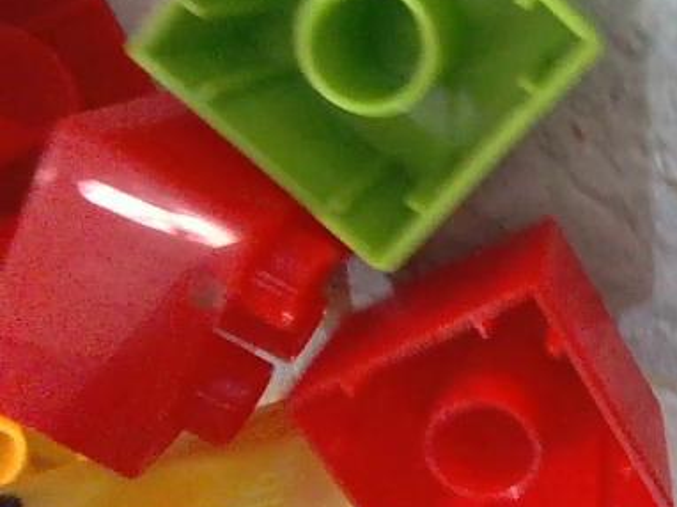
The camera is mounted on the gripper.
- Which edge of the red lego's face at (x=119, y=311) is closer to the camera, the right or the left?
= right
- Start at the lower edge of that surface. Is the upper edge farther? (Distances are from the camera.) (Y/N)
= N
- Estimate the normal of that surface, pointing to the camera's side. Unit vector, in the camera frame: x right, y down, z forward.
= x=-0.08, y=0.27, z=-0.96
